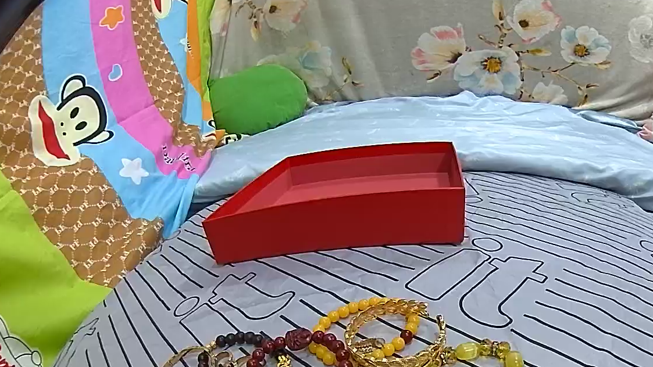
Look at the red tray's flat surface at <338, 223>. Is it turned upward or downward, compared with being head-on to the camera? down
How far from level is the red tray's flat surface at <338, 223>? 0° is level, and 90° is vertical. 88°
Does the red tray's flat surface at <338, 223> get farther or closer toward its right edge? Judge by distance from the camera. closer
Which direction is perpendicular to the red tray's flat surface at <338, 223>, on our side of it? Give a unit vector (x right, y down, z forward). (-0.24, 0.33, -0.91)
